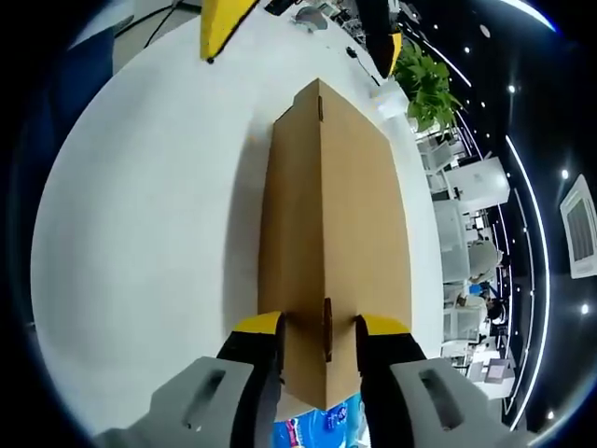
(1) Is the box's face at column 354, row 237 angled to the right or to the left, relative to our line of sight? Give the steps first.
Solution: Normal (right, down, forward): x=0.61, y=-0.24, z=-0.76
Result: to the right
